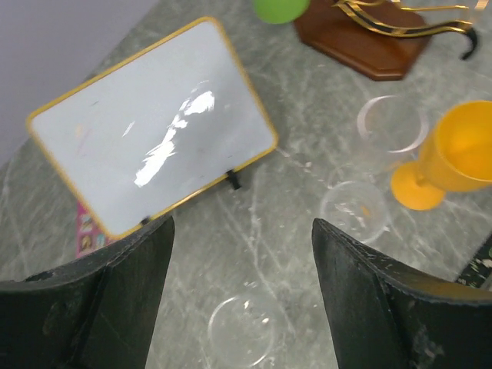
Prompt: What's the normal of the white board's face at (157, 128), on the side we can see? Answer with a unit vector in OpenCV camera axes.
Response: [0.17, 0.20, -0.96]

